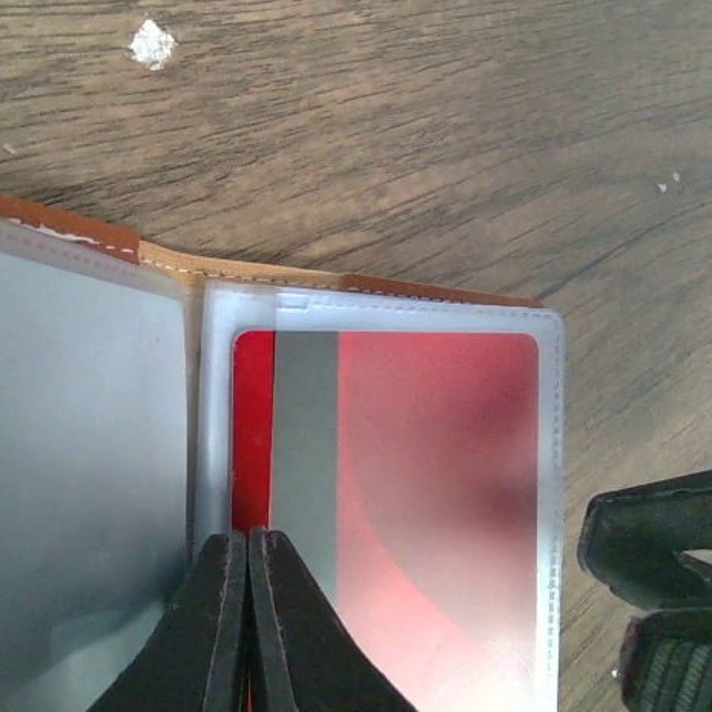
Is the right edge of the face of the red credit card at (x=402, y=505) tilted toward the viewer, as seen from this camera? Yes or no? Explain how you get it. Normal (right, down, forward): x=0.35, y=0.01, z=-0.94
Result: No
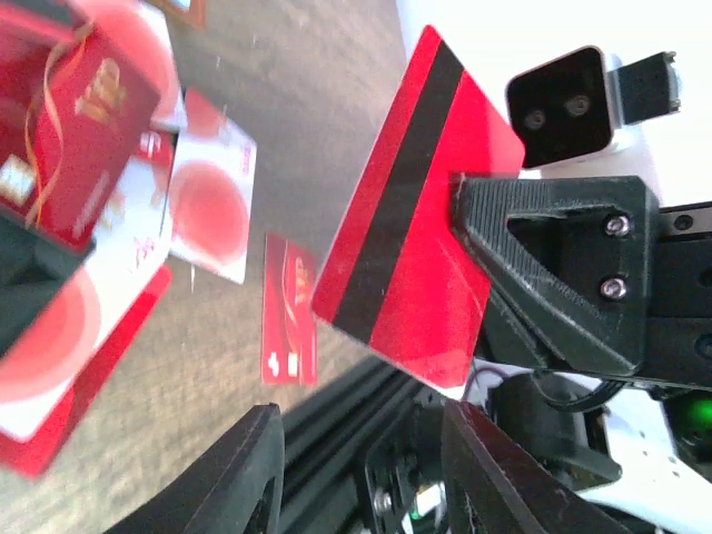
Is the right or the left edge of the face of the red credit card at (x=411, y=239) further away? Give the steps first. Normal (right, down, forward): x=0.58, y=-0.10, z=-0.81
Result: Right
